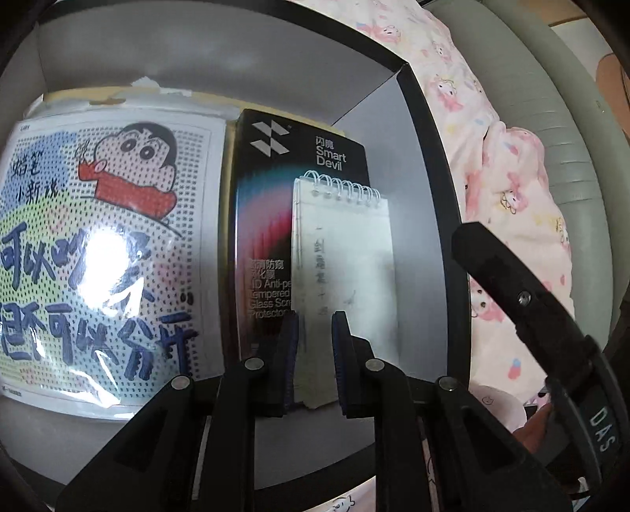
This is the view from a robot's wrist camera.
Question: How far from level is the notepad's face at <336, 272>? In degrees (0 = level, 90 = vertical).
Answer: 4°

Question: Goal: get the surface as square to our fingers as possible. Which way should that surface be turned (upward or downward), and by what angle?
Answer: turn it 23° downward

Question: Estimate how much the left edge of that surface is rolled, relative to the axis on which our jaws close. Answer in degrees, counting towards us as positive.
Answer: 26

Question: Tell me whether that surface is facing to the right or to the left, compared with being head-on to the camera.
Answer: to the right

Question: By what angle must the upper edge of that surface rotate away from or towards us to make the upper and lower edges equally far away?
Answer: turn it 5° towards us

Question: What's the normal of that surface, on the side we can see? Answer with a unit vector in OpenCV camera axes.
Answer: x=0.45, y=-0.13, z=-0.89

